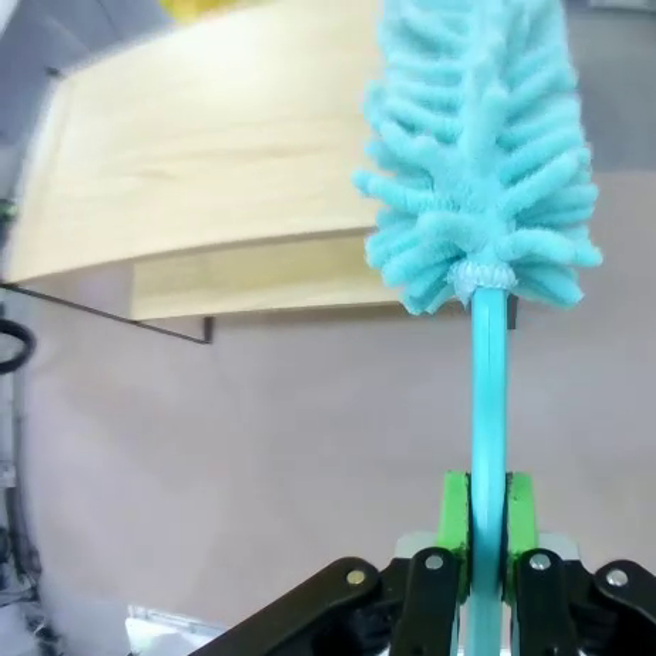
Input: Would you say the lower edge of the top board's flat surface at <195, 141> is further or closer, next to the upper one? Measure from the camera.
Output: Closer
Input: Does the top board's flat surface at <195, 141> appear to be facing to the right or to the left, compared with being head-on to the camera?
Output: To the left
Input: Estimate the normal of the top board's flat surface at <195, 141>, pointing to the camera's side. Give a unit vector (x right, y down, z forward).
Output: (-0.32, -0.16, -0.94)
